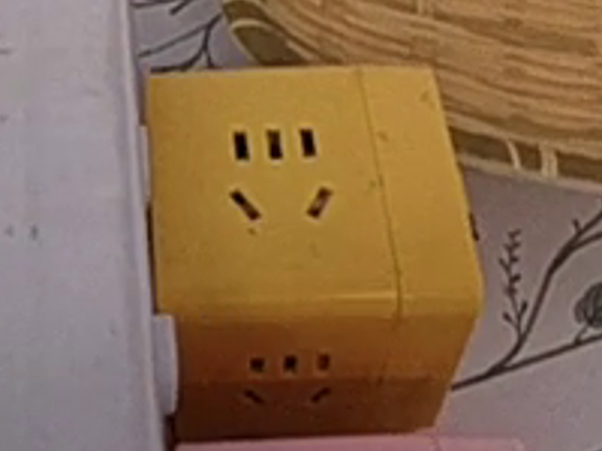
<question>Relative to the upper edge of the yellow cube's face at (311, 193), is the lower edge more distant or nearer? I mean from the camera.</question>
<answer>nearer</answer>
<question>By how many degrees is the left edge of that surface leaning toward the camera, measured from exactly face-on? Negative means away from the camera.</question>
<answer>4</answer>
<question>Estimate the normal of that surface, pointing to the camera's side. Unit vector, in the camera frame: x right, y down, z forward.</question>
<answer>(0.06, -0.56, -0.83)</answer>
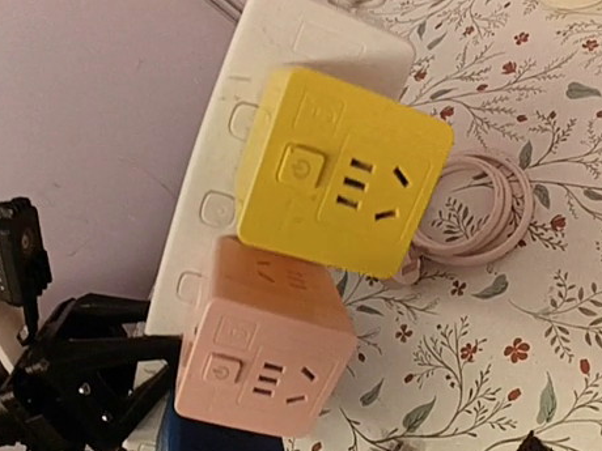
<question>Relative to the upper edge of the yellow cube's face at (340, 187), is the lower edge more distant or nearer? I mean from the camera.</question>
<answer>more distant</answer>
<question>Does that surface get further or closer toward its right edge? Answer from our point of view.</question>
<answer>further</answer>
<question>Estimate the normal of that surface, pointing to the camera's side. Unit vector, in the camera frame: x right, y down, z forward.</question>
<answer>(0.13, 0.33, -0.93)</answer>
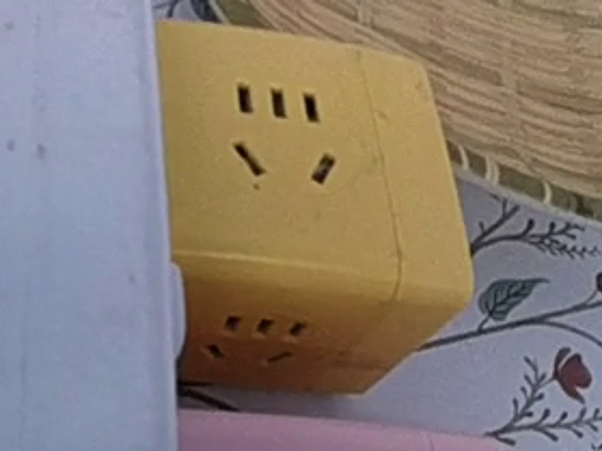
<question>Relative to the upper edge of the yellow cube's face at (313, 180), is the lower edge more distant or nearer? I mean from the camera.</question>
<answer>nearer</answer>
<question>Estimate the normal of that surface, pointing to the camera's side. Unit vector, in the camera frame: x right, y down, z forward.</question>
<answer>(0.31, -0.50, -0.81)</answer>
